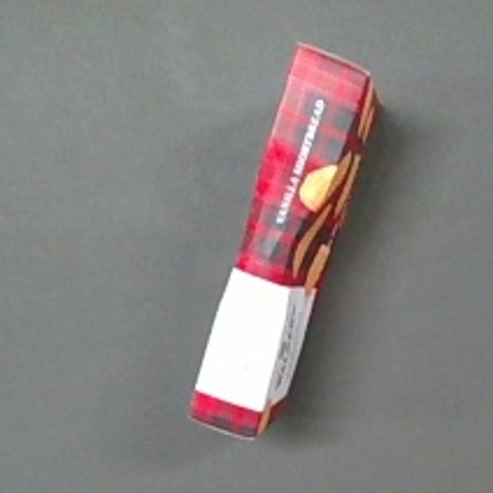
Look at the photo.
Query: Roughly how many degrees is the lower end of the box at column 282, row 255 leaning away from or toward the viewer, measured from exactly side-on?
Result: 4° away
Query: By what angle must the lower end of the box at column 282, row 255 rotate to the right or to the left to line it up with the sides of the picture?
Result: Turn it 18° right
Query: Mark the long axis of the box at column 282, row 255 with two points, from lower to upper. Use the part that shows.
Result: column 225, row 431 and column 346, row 61
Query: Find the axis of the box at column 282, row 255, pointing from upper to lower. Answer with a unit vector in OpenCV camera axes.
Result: (-0.33, 0.94, 0.07)
